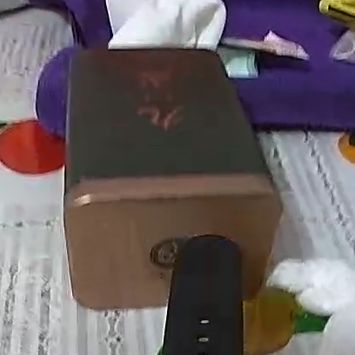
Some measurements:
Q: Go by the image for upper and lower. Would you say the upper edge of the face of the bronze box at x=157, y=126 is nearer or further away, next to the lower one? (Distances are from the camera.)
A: Further away.
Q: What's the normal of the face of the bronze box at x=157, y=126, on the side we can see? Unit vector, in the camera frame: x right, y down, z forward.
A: (0.06, -0.77, -0.64)
